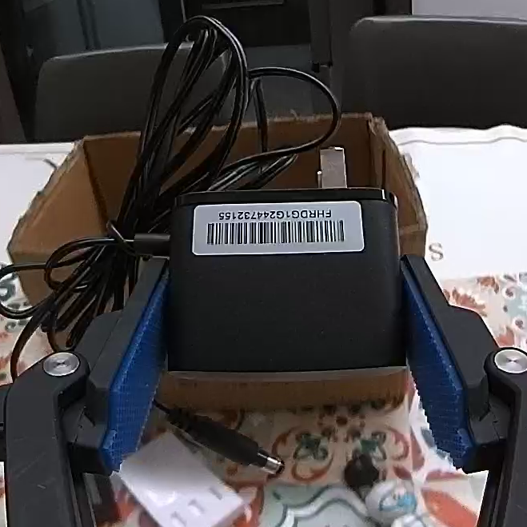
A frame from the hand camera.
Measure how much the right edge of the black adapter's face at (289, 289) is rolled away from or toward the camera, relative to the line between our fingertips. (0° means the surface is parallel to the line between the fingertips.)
4 deg toward the camera
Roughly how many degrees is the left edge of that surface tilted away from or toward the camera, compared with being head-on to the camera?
3 deg away from the camera
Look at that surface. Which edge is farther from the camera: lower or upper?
the upper edge
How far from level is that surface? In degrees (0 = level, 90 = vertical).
36 deg
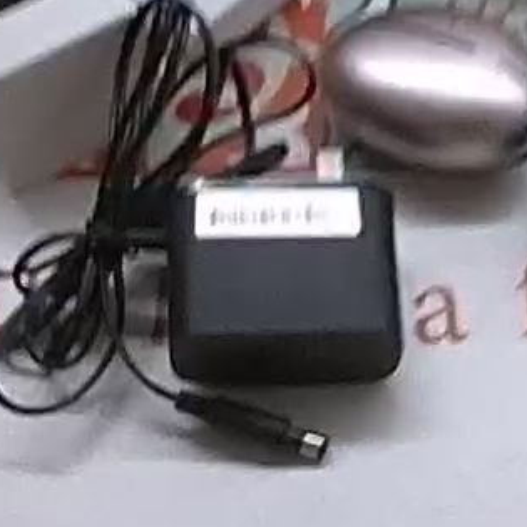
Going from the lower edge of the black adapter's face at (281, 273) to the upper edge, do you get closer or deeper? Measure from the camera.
deeper
